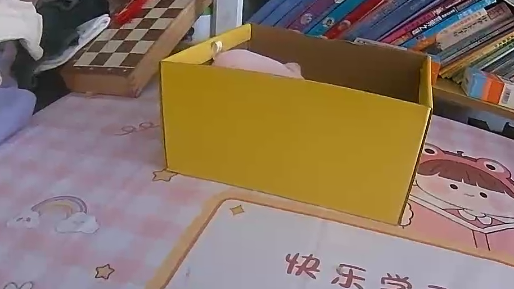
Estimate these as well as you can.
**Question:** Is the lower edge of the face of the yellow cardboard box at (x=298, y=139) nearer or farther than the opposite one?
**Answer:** farther

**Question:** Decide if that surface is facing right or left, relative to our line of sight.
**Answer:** left

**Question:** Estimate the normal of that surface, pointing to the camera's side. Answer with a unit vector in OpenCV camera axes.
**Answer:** x=-0.35, y=0.42, z=-0.84

